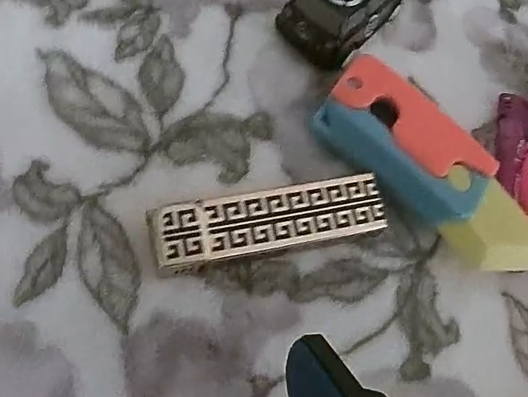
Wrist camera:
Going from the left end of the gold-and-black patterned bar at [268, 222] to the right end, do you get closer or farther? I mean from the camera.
farther
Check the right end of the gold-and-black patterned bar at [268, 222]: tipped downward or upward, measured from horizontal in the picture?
up
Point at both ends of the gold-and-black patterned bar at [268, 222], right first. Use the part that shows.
[383, 200] and [151, 242]
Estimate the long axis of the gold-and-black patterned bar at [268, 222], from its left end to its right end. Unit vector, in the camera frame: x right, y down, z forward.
(0.95, -0.16, 0.28)
